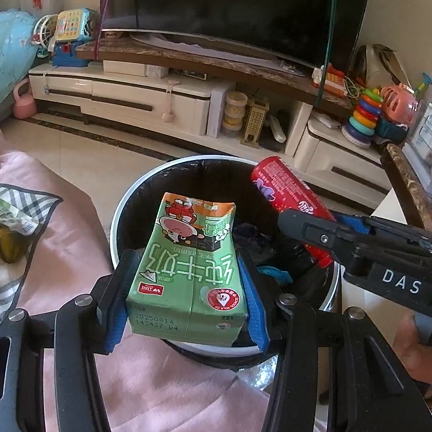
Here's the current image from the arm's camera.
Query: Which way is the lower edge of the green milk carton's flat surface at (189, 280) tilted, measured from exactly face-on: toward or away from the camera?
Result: toward
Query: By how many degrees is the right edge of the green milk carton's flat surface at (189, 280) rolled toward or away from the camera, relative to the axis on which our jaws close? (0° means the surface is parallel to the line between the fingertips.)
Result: 7 degrees away
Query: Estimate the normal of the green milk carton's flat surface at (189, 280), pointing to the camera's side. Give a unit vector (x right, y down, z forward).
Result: [0.20, -0.82, -0.54]
